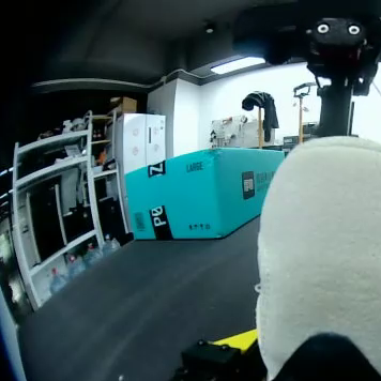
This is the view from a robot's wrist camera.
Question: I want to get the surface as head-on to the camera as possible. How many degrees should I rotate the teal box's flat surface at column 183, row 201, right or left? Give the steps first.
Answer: Normal (right, down, forward): (-0.62, 0.17, -0.76)
Result: Turn it 41° right

